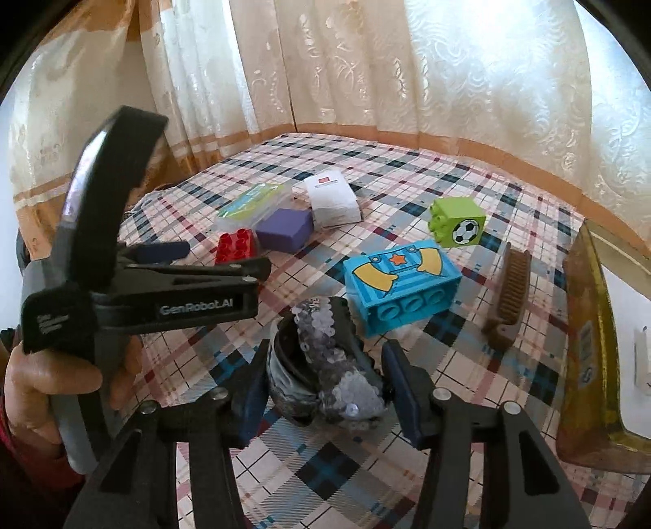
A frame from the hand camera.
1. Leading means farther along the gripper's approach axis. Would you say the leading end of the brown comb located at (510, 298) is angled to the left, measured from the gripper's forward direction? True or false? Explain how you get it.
Ends: upper (521, 245); lower (494, 349)
Axis, lower to upper (right, down, forward): [0.64, -0.59, 0.49]
Fingers: [0.01, -0.19, 0.98]
Result: false
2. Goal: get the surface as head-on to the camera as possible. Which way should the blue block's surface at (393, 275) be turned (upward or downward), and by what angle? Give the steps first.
Normal (right, down, forward): [-0.13, -0.73, -0.67]
Result: turn it downward by 44°
